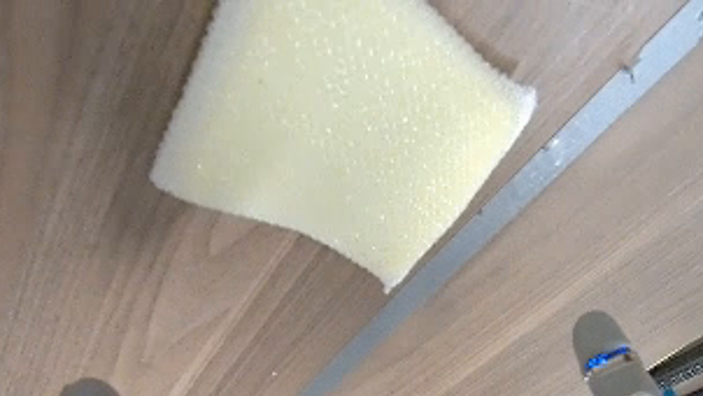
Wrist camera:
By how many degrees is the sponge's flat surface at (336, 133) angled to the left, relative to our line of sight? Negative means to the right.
-21

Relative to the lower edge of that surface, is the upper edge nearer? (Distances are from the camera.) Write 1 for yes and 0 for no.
1

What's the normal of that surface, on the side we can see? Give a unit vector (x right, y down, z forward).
(0.32, 0.59, -0.74)

